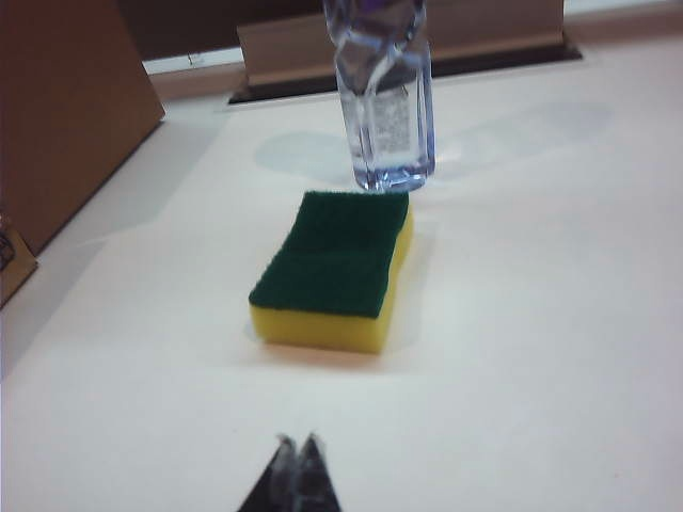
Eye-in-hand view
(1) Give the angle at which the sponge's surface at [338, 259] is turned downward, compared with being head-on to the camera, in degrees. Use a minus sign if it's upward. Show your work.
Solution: Normal (right, down, forward): [-0.16, -0.76, -0.63]
Result: -50
